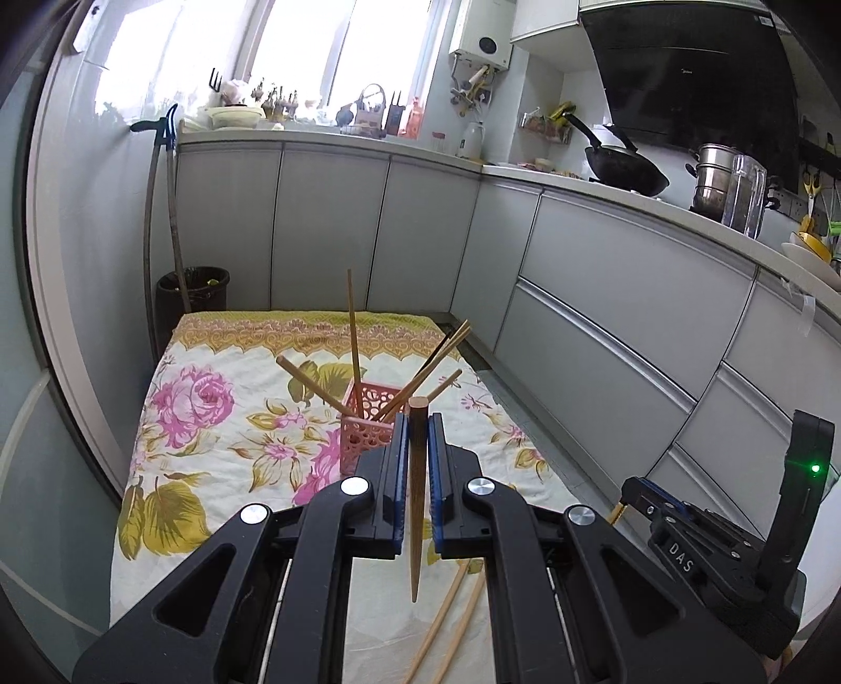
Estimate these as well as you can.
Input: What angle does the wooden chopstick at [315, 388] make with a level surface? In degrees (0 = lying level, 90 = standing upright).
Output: 50°.
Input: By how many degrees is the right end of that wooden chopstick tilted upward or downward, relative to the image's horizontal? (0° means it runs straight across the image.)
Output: 39° down.
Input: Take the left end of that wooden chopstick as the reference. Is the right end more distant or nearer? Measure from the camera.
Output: More distant.
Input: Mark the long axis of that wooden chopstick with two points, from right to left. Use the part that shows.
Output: [354, 418] and [277, 356]
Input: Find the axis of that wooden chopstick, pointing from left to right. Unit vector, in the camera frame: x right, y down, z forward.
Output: x=0.32, y=0.54, z=0.78
